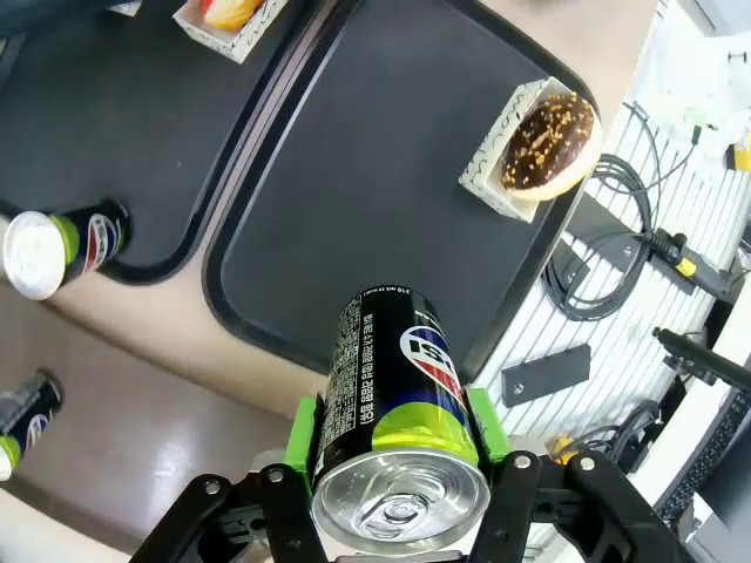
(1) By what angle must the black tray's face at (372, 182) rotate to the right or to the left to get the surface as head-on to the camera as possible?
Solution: Turn it to the left by 10°
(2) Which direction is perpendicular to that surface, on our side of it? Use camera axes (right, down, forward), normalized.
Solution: [0.18, 0.27, -0.95]
